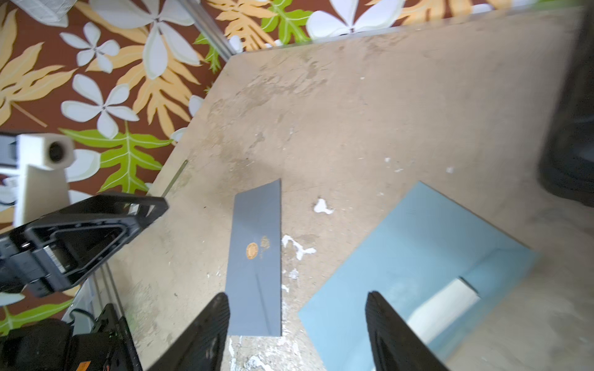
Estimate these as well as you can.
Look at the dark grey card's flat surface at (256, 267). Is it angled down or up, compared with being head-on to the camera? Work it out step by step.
Normal (right, down, forward): (-0.49, -0.39, -0.78)
Result: up
